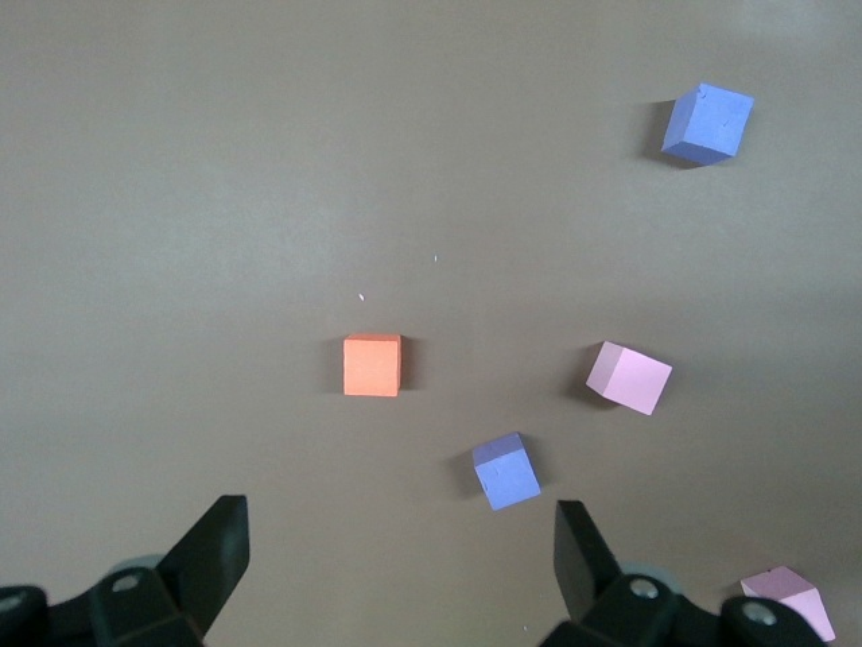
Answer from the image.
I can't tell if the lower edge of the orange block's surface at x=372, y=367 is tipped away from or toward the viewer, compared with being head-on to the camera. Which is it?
Away
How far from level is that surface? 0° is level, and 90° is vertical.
1 deg
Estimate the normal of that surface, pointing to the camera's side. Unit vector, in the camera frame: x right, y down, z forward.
[-0.01, 0.12, -0.99]
